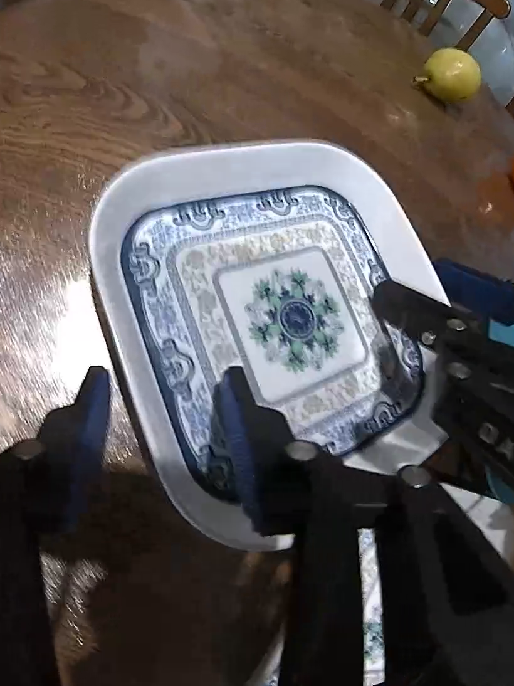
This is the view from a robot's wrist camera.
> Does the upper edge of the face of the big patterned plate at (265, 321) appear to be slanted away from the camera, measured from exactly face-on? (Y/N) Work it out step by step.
Normal (right, down, forward): (0.36, -0.21, -0.91)
Result: Y
